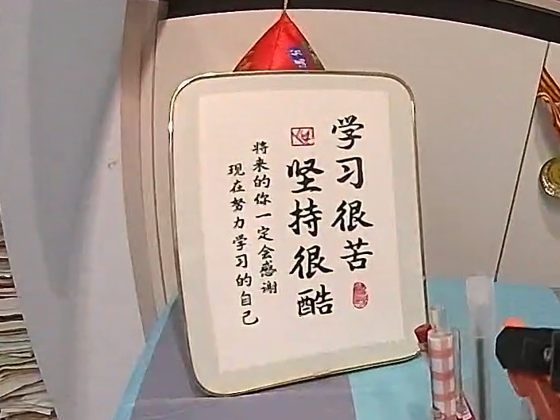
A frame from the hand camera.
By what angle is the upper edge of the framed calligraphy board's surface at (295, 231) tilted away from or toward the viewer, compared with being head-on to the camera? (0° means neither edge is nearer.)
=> 6° away from the viewer
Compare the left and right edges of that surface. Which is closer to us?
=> The left edge
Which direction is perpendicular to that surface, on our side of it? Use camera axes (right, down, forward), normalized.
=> (0.18, -0.15, -0.97)
